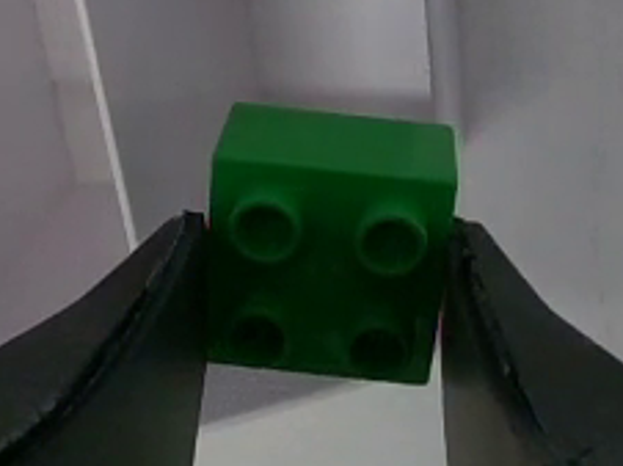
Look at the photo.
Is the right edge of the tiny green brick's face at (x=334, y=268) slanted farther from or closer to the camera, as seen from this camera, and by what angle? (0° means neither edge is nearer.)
4 degrees closer to the camera
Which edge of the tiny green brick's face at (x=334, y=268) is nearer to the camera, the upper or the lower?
the upper edge
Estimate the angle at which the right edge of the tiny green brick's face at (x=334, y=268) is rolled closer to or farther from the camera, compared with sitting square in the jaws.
1 degree closer to the camera
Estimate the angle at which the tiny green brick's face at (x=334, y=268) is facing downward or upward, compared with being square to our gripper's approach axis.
30 degrees upward
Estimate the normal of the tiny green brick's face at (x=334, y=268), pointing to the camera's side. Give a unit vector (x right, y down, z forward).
[-0.07, 0.45, -0.89]
